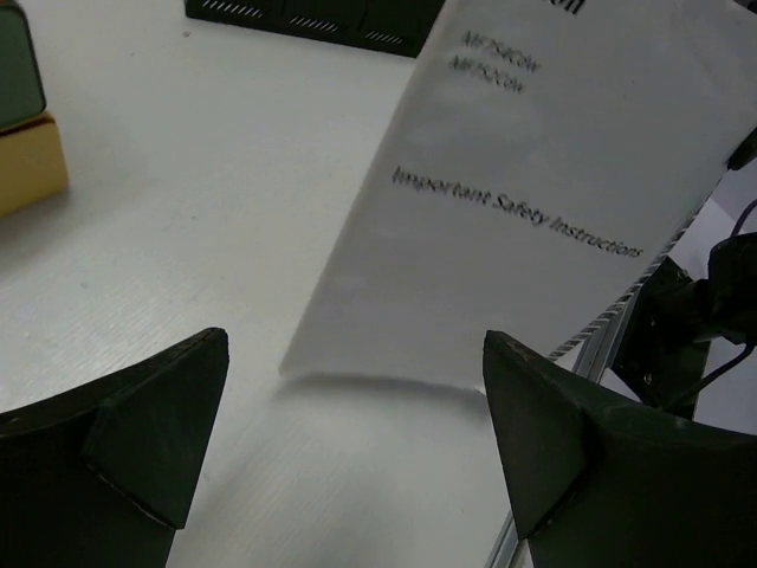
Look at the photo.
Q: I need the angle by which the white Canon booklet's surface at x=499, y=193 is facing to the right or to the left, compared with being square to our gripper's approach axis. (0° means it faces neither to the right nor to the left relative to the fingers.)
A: 2° to the right.
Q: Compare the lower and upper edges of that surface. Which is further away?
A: The lower edge.
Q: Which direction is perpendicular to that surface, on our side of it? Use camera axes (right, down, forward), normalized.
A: [0.04, 0.76, -0.65]
